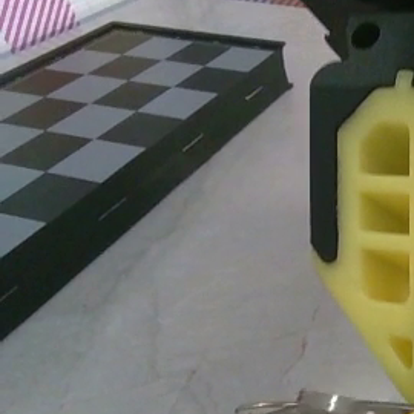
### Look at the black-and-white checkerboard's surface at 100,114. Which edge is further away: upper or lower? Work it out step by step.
Normal (right, down, forward): (-0.23, -0.79, -0.56)
Result: The upper edge

